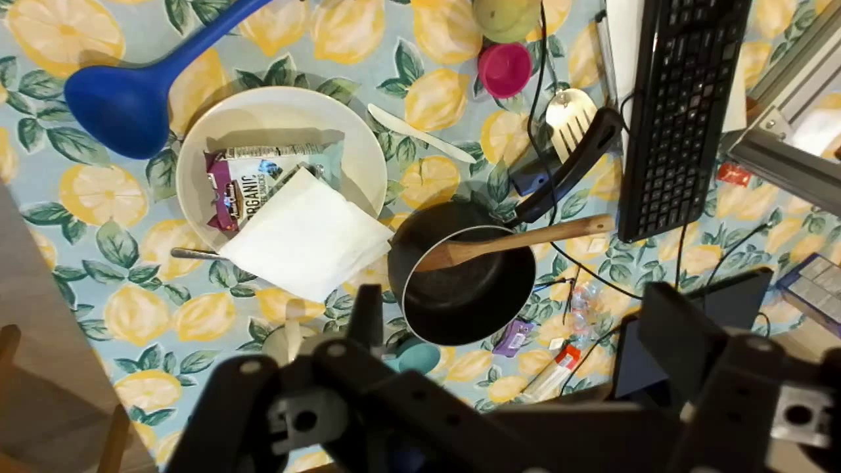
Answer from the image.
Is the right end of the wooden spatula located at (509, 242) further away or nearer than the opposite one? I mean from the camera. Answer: Nearer
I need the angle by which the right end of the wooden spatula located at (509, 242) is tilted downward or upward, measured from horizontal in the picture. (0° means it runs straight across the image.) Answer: Upward by 11°
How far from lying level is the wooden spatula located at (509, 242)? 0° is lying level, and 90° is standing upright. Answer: 27°
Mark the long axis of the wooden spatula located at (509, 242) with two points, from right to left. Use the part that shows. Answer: (614, 221) and (412, 262)
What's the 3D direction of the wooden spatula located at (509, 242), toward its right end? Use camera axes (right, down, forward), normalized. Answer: x=0.91, y=-0.20, z=-0.36
